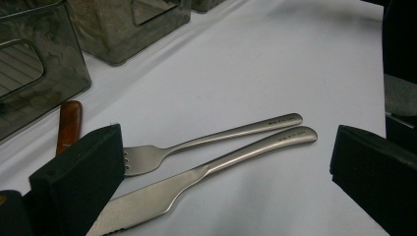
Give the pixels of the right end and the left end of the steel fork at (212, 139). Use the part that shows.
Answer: (301, 114) and (122, 163)
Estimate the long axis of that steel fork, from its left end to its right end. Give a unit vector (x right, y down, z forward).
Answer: [0.92, -0.22, 0.31]
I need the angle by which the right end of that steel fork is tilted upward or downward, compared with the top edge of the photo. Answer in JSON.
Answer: {"direction": "up", "degrees": 15}
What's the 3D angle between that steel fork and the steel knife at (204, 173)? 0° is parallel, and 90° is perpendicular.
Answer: 7 deg
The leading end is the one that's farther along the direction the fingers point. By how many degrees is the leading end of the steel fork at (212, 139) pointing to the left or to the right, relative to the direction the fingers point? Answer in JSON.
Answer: {"direction": "right", "degrees": 69}
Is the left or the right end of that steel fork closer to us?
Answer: The left end
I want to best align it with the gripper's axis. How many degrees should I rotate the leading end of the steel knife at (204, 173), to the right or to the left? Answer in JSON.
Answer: {"turn": "left", "degrees": 62}
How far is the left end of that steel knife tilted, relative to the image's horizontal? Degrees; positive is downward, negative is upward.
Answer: 26
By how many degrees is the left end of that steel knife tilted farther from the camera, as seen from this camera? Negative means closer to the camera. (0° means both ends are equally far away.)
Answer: -20
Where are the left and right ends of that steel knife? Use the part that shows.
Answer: (84, 230) and (310, 122)
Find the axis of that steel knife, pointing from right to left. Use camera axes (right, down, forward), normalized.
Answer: [-0.87, 0.32, -0.37]
